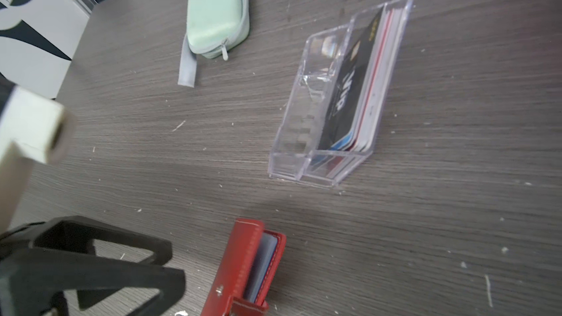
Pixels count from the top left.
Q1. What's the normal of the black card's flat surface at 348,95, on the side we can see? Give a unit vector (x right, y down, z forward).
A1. [-0.91, -0.36, -0.22]

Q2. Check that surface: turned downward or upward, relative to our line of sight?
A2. Upward

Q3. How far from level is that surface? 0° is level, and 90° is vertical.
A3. 54 degrees

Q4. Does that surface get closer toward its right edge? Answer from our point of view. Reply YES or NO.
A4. YES

